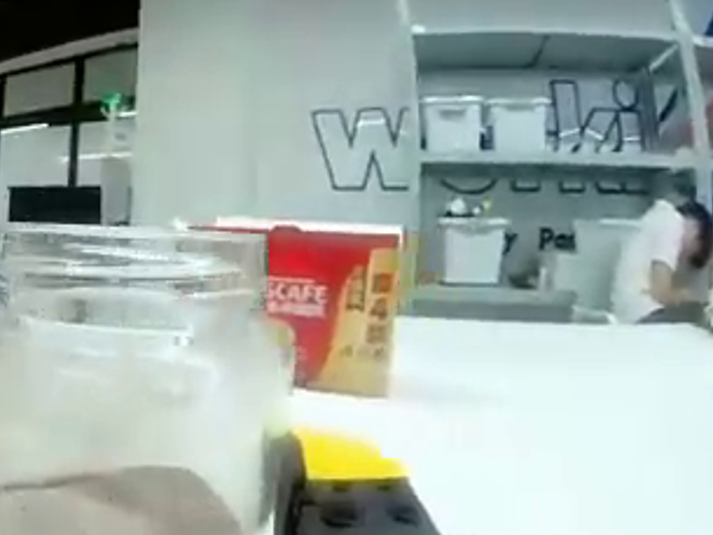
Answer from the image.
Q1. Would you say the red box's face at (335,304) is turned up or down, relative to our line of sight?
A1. down

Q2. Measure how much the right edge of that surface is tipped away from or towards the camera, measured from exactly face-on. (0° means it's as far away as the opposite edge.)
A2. 10 degrees towards the camera

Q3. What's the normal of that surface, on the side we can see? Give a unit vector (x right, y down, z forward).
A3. (-0.14, 0.07, -0.99)

